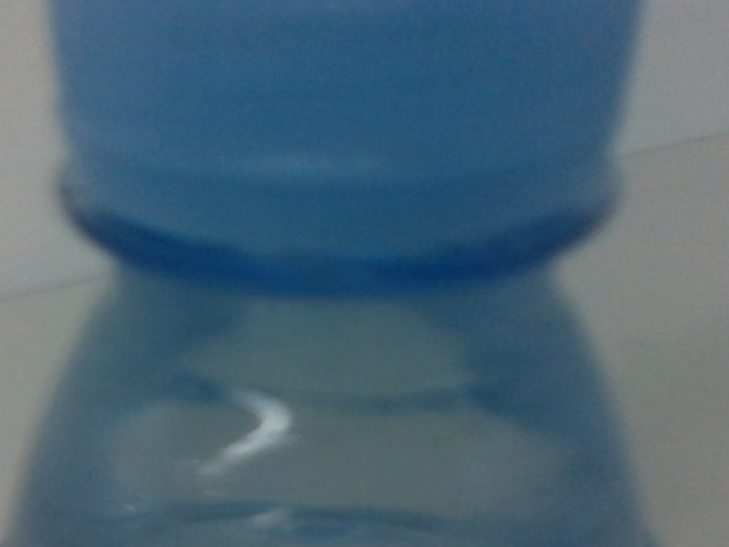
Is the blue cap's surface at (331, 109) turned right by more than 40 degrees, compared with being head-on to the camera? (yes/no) no
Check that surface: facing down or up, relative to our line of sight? down
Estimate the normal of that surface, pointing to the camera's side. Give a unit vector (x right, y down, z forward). (0.47, 0.42, -0.77)
